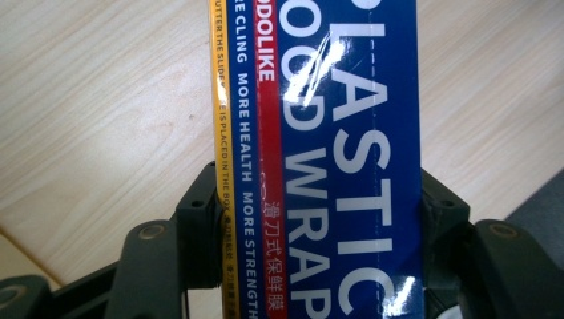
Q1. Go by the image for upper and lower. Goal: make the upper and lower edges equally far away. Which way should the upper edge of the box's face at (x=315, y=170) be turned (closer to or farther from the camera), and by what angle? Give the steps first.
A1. Normal (right, down, forward): [0.04, 0.02, -1.00]
Result: Turn it 4° farther from the camera

